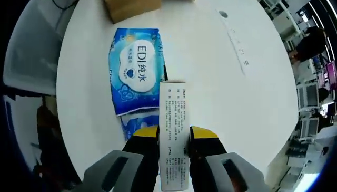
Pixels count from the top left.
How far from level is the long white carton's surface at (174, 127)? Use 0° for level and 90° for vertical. 9°
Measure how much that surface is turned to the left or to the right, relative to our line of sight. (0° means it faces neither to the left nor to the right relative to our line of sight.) 5° to the right
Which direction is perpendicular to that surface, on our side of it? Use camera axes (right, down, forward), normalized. [0.03, -0.18, -0.98]
